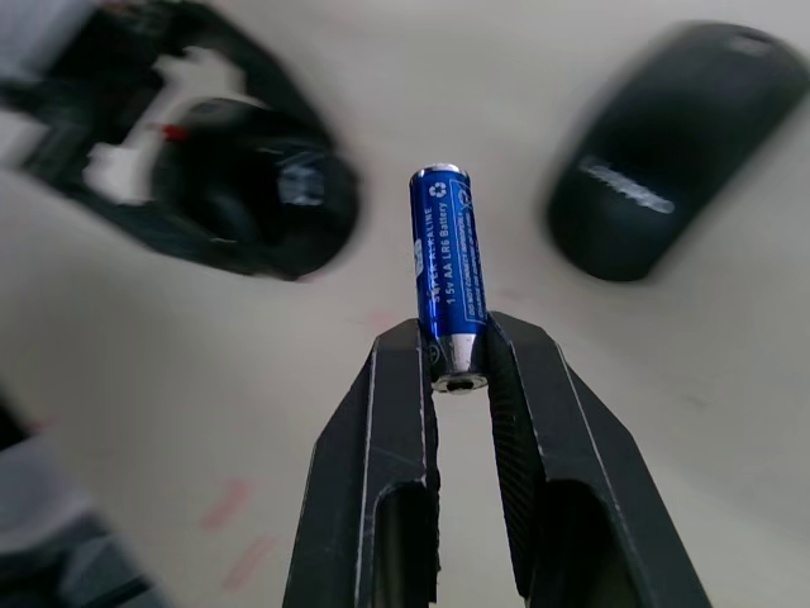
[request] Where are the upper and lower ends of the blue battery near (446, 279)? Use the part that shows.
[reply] (436, 165) and (456, 391)
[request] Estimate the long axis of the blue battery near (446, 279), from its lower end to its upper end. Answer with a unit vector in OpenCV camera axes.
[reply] (-0.03, -0.87, 0.49)
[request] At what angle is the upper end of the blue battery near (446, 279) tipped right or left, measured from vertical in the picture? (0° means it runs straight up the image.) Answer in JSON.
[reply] {"direction": "left", "degrees": 5}
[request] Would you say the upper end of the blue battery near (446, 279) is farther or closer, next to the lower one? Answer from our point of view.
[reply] farther
